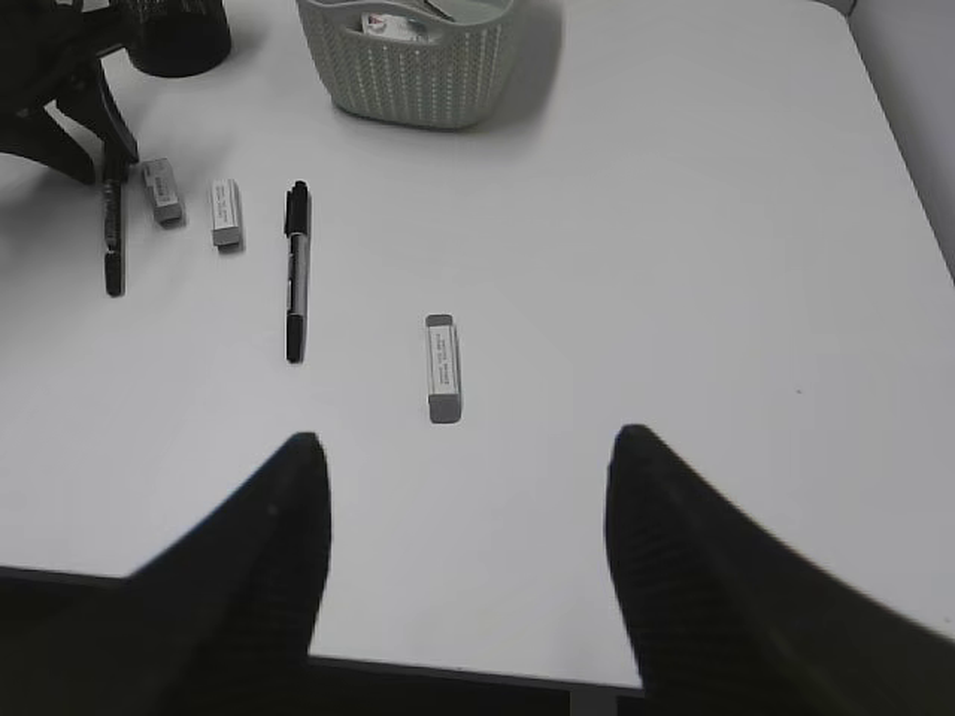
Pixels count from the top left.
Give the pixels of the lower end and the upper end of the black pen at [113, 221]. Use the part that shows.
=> [114, 296] and [113, 145]
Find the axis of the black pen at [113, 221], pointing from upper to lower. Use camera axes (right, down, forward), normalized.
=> (0.28, 0.80, -0.53)
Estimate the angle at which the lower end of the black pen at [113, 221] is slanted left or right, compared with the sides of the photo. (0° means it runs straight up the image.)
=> 1 deg right
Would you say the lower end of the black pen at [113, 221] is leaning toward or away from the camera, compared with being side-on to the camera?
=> toward
